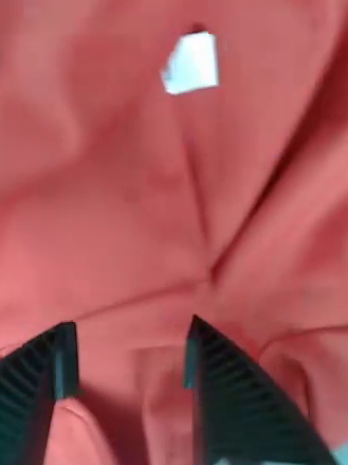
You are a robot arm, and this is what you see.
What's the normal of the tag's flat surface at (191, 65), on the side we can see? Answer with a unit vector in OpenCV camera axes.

(0.11, 0.41, -0.90)

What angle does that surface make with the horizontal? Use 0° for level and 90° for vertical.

5°

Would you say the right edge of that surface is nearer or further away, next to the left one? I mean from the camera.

Further away

